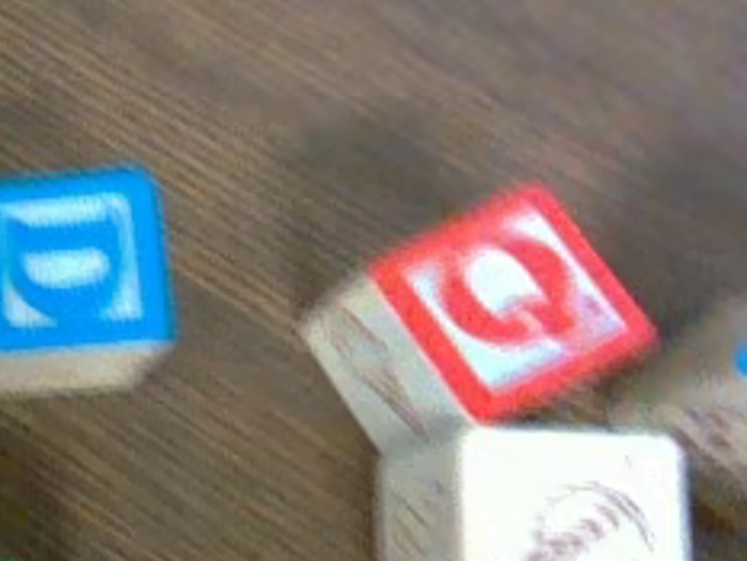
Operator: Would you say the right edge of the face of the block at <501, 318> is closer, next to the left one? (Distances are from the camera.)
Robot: No
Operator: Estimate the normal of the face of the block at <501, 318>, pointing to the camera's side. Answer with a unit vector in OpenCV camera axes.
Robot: (0.34, -0.32, -0.88)
